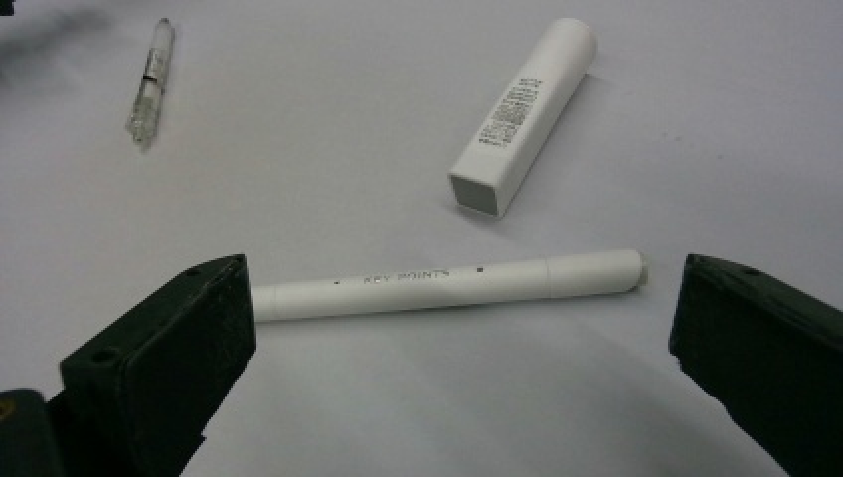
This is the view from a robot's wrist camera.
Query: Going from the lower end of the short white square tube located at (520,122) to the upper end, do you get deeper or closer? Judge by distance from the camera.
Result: Deeper
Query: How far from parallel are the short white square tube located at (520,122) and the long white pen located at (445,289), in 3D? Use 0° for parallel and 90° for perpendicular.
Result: 58 degrees
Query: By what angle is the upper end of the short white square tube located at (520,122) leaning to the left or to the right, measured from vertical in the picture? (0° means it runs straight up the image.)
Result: To the right by 33 degrees
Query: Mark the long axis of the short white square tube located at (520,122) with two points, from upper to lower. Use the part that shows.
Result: (585,23) and (465,207)
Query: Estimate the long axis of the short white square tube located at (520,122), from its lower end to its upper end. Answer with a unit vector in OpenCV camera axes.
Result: (0.53, -0.78, 0.34)
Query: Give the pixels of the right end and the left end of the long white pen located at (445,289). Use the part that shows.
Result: (646,271) and (251,306)
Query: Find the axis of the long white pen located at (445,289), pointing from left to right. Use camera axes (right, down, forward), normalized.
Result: (0.97, -0.11, -0.20)
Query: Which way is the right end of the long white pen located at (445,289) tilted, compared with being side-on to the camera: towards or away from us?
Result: Towards us
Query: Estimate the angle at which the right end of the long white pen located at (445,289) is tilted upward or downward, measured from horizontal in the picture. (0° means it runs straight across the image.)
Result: Upward by 5 degrees
